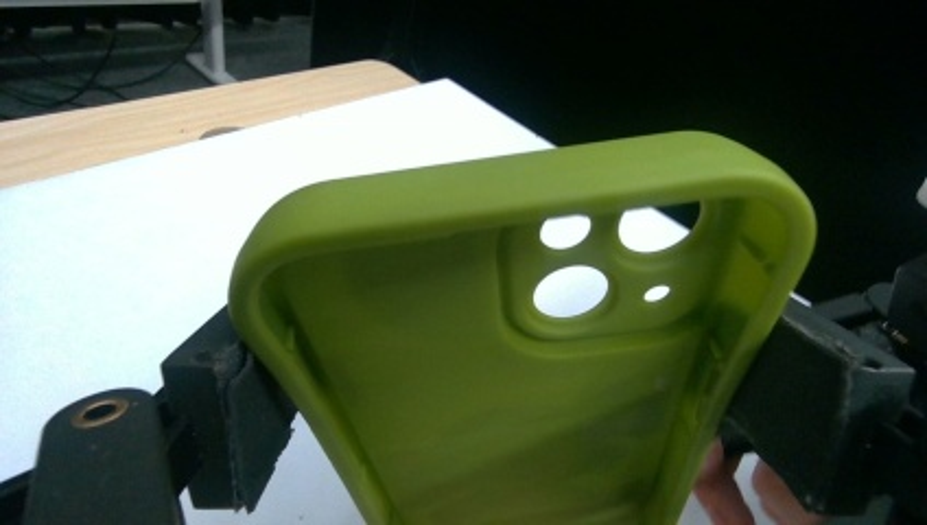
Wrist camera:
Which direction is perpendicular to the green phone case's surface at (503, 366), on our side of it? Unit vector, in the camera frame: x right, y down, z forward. [0.11, 0.55, -0.83]
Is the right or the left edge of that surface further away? the right edge
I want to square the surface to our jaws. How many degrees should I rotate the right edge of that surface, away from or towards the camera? turn it 6° towards the camera
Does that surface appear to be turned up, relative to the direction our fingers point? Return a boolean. false
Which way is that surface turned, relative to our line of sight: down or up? down
